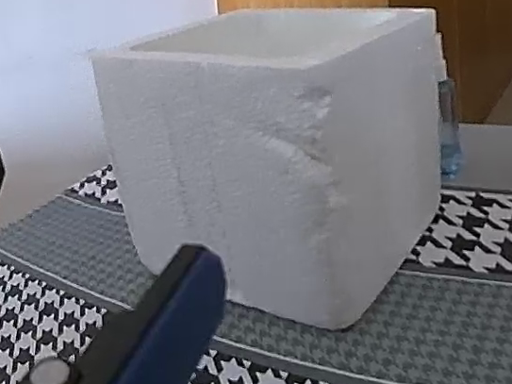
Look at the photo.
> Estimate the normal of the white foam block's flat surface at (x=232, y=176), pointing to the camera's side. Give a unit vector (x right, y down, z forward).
(-0.58, 0.42, -0.70)
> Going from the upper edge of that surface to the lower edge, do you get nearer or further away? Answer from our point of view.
further away
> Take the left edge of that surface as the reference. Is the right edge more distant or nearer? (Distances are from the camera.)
nearer
